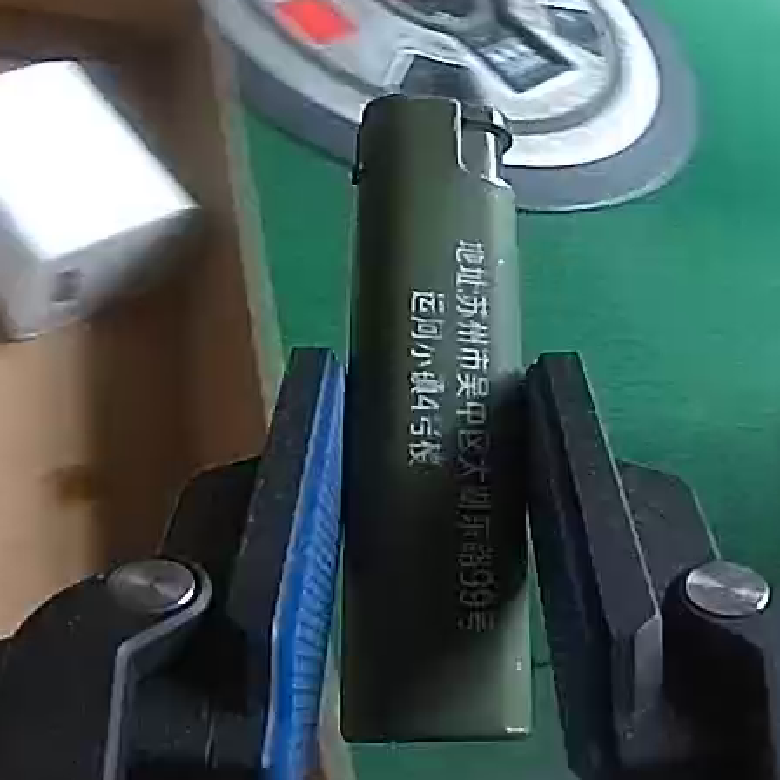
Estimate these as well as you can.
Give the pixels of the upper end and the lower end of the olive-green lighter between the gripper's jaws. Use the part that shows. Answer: (x=425, y=94) and (x=437, y=741)
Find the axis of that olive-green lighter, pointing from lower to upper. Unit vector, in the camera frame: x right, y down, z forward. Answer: x=0.00, y=-0.94, z=0.35
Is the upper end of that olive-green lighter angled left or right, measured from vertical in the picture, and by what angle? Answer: 1° left
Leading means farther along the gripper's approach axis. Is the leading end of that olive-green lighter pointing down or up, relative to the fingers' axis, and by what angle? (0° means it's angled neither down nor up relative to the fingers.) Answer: 39° up
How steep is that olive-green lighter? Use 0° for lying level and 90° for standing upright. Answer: 16°
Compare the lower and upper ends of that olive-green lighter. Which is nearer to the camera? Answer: lower
